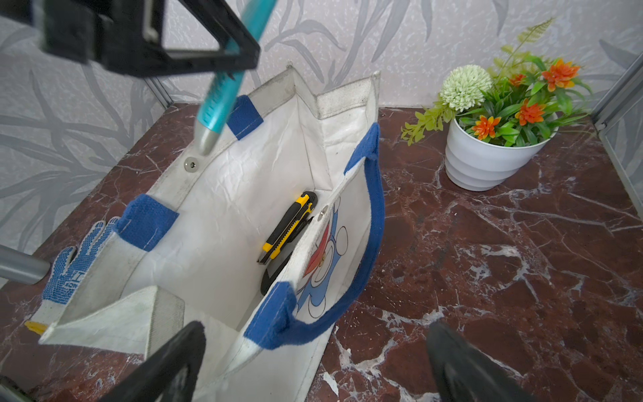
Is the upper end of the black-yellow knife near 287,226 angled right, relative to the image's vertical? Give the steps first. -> Ends: upper 313,192; lower 259,263
Result: yes
